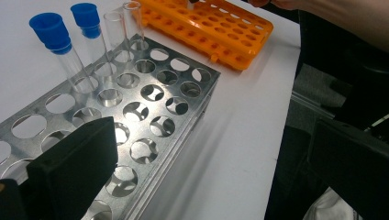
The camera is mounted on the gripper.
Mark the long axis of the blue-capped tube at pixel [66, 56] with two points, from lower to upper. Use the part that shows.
[87, 92] and [41, 13]

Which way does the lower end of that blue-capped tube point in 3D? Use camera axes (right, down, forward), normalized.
(-0.17, 0.45, 0.88)

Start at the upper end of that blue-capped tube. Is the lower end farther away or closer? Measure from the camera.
farther away

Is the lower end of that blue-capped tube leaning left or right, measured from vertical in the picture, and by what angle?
right by 30 degrees

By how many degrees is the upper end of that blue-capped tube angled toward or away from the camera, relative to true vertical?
toward the camera by 8 degrees

